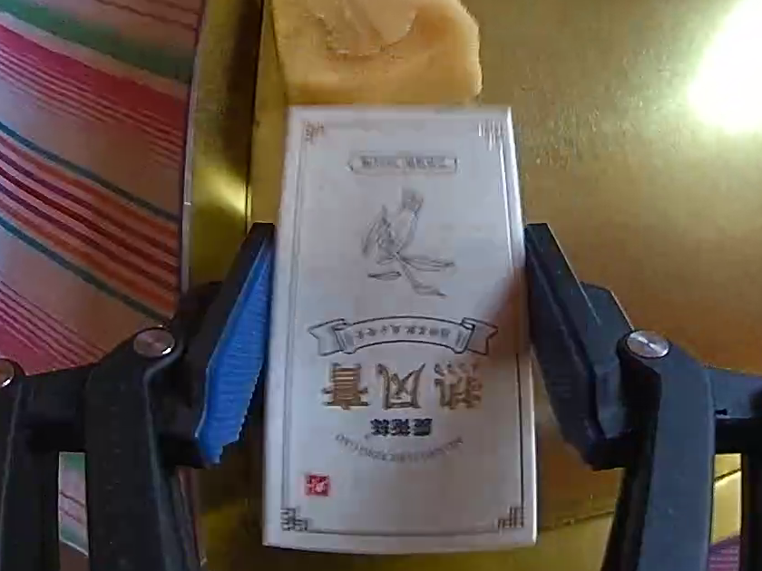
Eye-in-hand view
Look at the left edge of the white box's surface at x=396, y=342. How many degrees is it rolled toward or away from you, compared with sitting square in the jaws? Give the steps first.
Normal (right, down, forward): [-0.04, -0.16, -0.99]
Line between the fingertips: [1.00, 0.01, -0.02]
Result: Away from me by 2°
